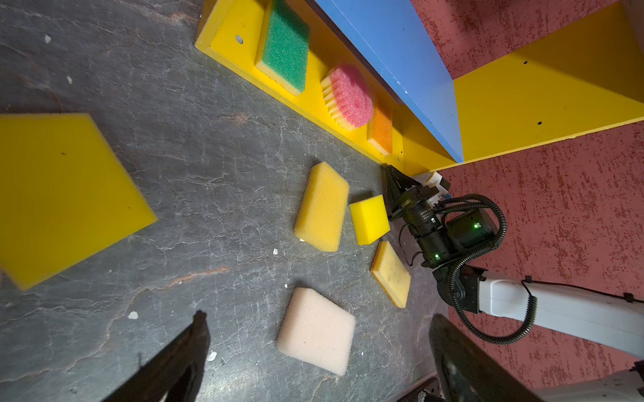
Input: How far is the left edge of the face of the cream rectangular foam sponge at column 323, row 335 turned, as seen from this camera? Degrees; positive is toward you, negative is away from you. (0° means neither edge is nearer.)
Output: 45
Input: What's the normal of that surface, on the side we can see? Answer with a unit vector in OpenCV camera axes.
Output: x=0.68, y=-0.16, z=-0.71
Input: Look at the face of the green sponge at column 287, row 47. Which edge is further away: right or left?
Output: right
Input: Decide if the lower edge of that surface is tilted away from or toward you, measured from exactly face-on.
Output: toward
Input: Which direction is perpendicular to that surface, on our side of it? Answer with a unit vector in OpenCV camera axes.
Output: x=0.71, y=-0.14, z=-0.69
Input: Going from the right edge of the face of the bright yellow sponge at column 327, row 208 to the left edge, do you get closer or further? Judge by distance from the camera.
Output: closer
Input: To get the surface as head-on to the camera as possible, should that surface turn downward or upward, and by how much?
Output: turn it down by 12 deg
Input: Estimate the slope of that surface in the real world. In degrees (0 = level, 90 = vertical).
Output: 2 deg
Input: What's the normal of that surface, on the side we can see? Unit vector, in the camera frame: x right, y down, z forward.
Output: x=0.69, y=-0.17, z=-0.70
